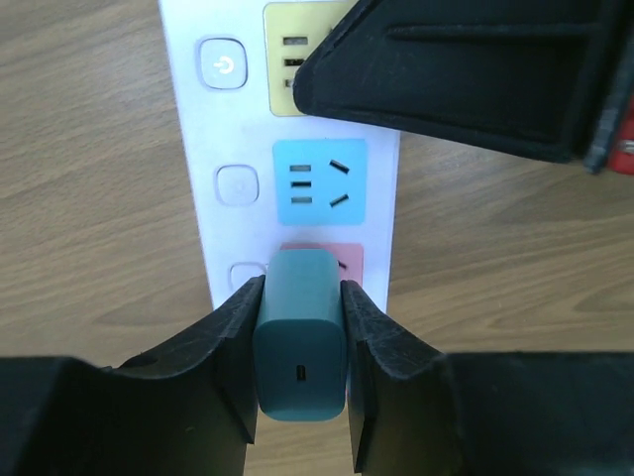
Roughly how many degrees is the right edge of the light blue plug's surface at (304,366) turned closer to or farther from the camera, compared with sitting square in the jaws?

Closer to the camera by 3 degrees.

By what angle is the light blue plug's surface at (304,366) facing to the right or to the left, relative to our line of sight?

To the left by 6 degrees.

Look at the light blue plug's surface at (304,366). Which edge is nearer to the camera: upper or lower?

The upper edge.

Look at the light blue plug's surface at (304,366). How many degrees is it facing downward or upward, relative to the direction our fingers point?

Upward by 28 degrees.

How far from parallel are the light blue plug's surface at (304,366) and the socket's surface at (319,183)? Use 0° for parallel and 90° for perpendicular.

7 degrees.

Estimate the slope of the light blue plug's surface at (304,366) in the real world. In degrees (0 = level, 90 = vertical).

6 degrees.

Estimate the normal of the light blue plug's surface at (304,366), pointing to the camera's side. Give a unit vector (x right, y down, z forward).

[-0.05, 0.37, -0.93]

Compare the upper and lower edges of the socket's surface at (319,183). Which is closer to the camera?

The upper edge.

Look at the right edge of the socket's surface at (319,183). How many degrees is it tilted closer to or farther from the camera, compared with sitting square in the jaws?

0 degrees.

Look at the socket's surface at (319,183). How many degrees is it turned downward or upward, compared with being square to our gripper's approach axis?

Upward by 22 degrees.

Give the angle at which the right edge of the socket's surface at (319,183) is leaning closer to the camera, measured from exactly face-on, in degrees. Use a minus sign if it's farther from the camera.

0

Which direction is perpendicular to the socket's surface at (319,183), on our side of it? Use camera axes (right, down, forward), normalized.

[-0.01, 0.47, -0.88]

